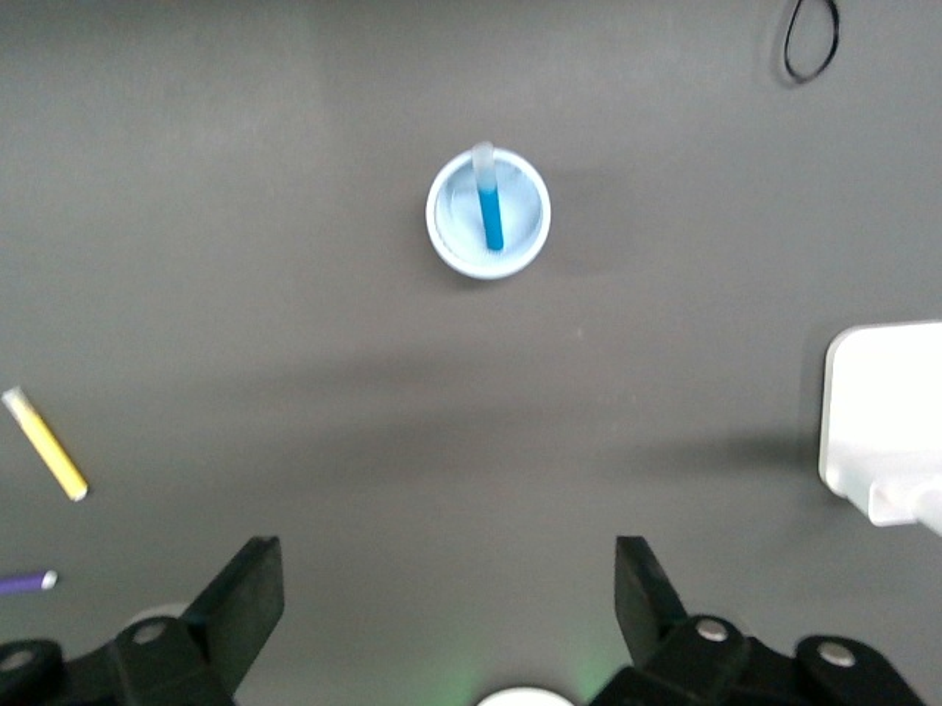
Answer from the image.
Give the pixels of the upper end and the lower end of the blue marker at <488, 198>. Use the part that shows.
<480, 143> and <496, 251>
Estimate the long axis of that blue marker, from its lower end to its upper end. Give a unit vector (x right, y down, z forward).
[-0.13, -0.47, -0.87]
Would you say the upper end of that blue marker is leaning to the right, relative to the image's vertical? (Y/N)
N
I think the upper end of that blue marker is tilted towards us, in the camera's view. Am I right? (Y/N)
Y
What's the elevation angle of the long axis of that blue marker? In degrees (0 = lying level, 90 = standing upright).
45 deg
